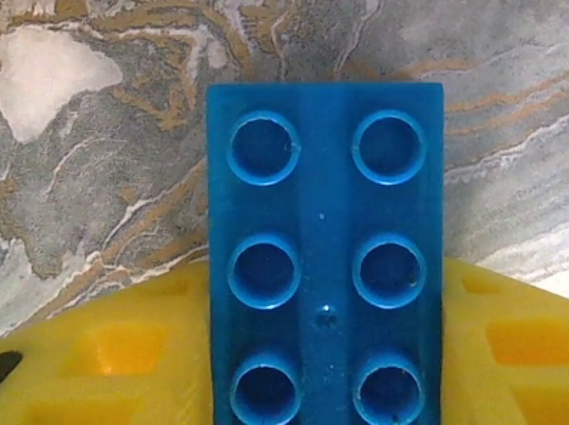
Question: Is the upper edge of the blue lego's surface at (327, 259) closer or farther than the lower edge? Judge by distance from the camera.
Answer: Closer.

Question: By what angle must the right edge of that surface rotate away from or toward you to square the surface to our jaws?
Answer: 0°.

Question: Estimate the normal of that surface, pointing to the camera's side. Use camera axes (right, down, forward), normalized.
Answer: [-0.06, 0.23, -0.97]

